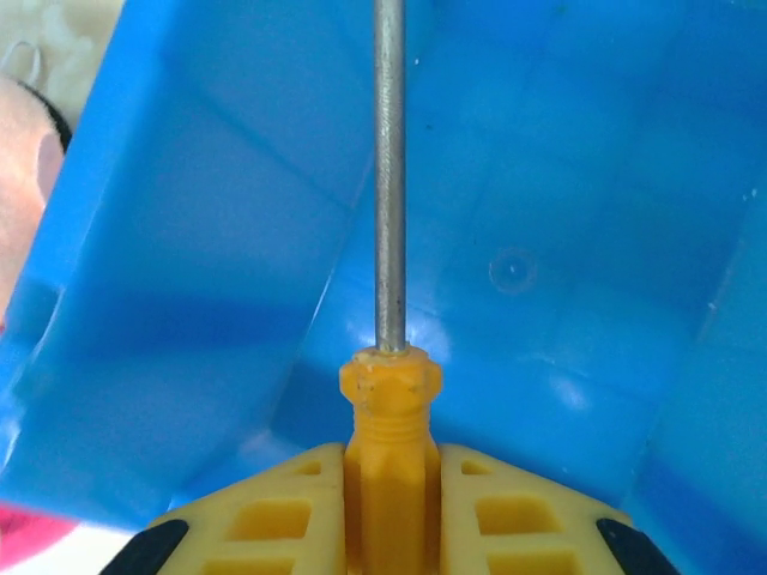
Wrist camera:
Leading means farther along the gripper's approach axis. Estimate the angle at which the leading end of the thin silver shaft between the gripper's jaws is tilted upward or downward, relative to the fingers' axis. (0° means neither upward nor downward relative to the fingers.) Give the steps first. Ends: upper (388,0); lower (391,350)
Axis, lower to upper (right, down, forward): [-0.01, -0.99, -0.10]
Fingers: [0.00, -0.42, 0.91]
Result: Upward by 71°
